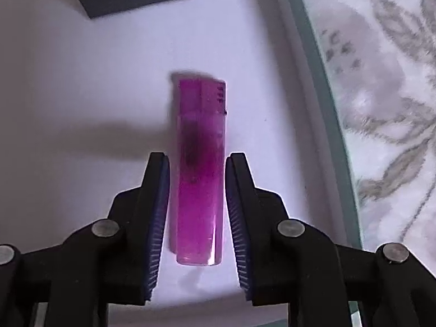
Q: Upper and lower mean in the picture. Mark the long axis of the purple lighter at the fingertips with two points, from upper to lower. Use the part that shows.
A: (204,77) and (195,265)
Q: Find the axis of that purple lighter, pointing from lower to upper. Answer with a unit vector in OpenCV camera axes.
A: x=0.04, y=-1.00, z=-0.04
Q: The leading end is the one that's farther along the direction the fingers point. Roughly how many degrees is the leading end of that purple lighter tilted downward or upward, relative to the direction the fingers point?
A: 62° up.
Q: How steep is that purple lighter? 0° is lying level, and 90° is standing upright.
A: 0°.
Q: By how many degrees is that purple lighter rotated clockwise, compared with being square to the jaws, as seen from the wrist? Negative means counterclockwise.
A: 3
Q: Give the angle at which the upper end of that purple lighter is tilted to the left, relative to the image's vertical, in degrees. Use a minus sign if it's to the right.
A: -2
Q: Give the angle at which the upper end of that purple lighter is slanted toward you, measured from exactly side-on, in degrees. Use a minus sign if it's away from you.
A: 4
